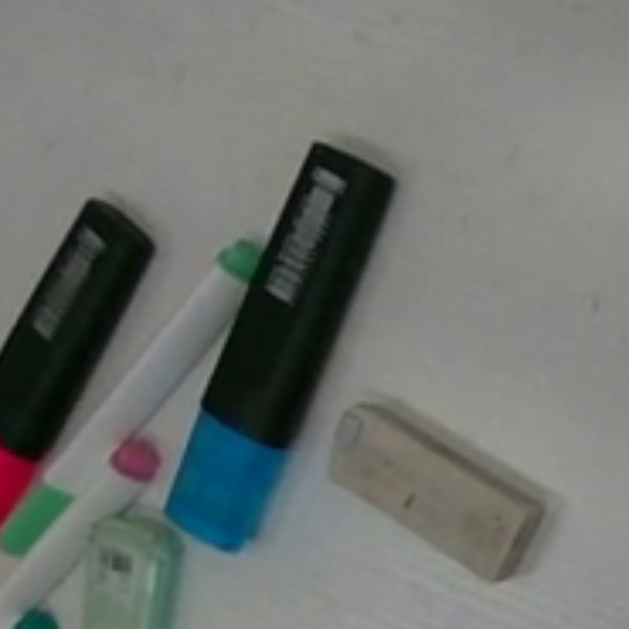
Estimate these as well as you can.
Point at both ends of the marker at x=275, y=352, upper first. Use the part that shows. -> x=352, y=156 and x=201, y=540
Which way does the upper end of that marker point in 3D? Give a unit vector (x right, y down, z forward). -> (0.38, -0.91, -0.17)
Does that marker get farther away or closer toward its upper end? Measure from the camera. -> Closer
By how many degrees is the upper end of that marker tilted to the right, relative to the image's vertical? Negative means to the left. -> 21
